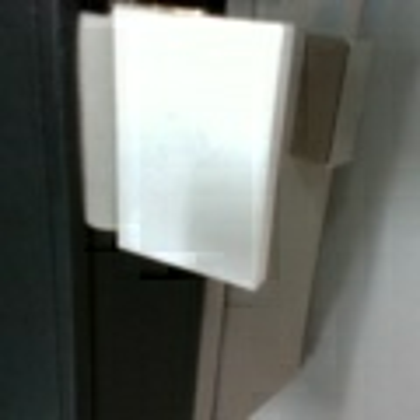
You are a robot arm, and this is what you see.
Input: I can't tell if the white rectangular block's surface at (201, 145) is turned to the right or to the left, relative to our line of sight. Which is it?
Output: To the left.
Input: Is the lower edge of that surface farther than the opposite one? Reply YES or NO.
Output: YES
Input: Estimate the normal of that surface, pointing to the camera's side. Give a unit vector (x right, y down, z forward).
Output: [-0.49, 0.27, -0.83]
